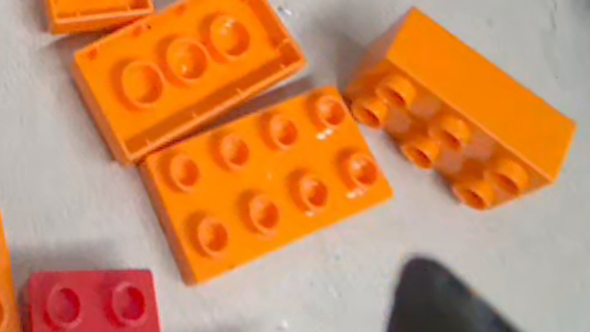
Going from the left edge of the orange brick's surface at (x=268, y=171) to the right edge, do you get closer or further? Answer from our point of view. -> Further
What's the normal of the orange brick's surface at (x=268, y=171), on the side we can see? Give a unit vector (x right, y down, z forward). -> [0.38, -0.21, -0.90]
